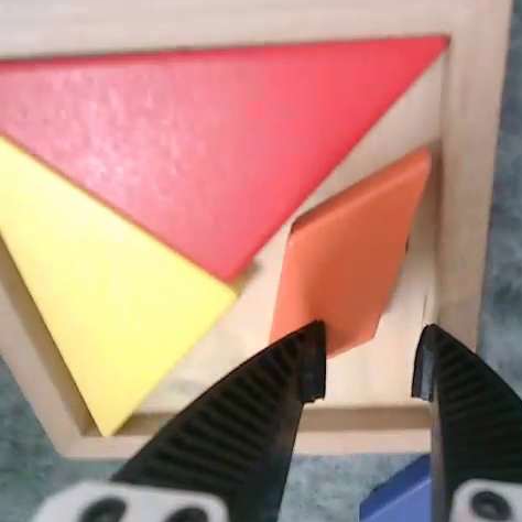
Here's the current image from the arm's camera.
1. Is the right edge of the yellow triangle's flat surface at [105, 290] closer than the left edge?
Yep.
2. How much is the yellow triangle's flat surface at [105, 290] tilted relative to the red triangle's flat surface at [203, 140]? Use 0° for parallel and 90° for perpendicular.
1°.
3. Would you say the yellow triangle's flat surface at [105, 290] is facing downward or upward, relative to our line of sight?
Downward.
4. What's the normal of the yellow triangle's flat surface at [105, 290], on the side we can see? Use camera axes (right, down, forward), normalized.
(-0.18, 0.52, -0.83)
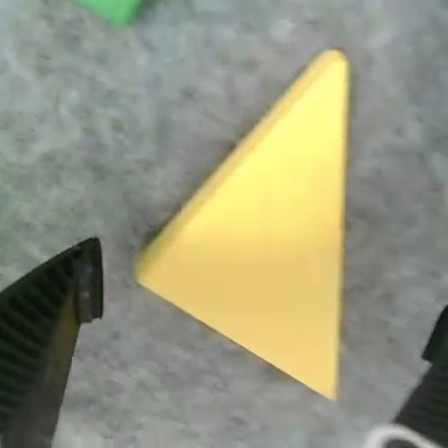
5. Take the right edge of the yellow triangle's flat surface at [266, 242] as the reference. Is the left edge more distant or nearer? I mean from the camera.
Nearer.
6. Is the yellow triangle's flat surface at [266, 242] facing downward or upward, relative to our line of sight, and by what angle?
33° downward.
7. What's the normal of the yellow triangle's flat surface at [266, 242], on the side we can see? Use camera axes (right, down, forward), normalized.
(0.14, 0.50, -0.85)
